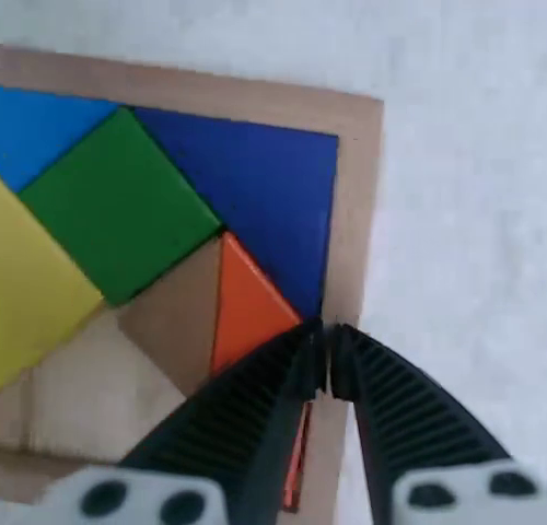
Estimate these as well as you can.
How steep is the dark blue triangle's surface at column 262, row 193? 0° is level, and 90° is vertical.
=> 2°
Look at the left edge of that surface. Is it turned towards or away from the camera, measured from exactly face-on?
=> away from the camera
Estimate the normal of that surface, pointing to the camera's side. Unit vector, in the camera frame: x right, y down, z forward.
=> [-0.18, 0.19, -0.97]
